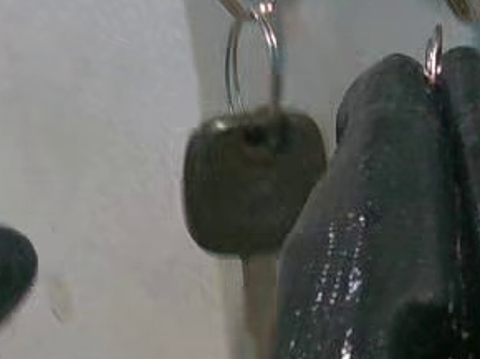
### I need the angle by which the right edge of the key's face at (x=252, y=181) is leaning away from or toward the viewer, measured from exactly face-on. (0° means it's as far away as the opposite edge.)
Away by 3°.

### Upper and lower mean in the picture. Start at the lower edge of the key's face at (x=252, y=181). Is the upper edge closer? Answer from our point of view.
Yes.

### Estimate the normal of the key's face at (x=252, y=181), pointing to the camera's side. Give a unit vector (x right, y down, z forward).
[0.03, 0.56, -0.83]

